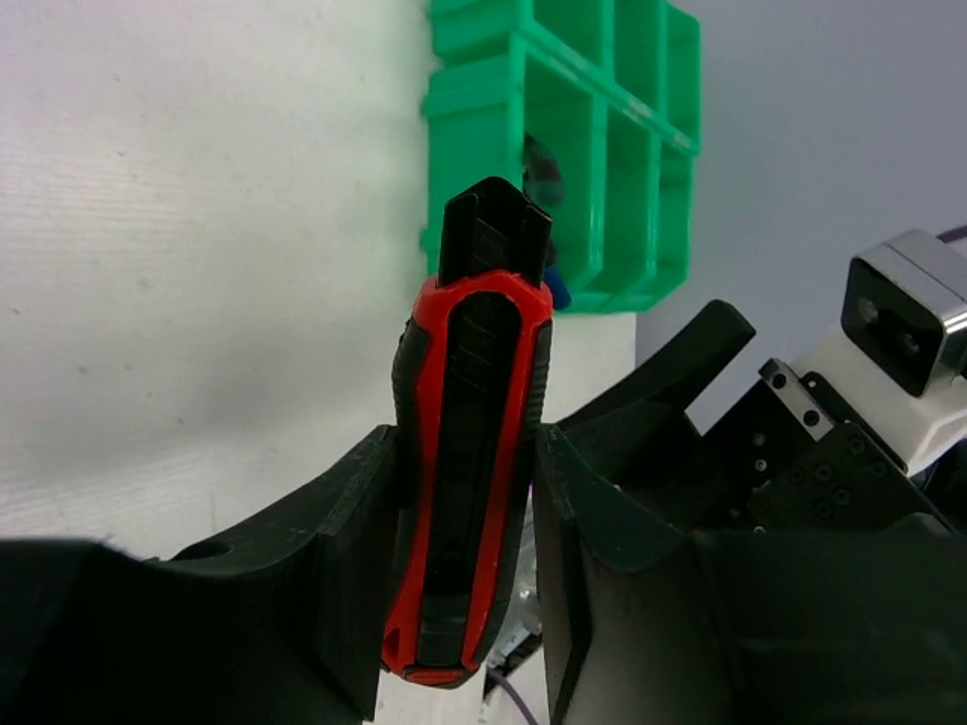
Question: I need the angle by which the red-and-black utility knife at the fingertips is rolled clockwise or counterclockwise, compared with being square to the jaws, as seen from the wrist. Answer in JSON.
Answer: {"direction": "CW", "degrees": 8}

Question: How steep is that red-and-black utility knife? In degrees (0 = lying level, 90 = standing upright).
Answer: 12 degrees

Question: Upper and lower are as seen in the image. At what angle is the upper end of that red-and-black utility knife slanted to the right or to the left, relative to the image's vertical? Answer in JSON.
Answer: {"direction": "right", "degrees": 6}

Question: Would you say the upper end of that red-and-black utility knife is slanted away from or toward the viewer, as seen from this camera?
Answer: toward

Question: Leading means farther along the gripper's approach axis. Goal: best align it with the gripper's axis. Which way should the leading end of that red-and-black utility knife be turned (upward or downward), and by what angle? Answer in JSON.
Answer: {"turn": "down", "degrees": 59}

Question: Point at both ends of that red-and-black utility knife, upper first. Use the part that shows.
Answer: (495, 177) and (441, 686)

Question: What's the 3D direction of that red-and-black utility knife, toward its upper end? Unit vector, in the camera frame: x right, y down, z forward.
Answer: x=0.11, y=-0.94, z=-0.32

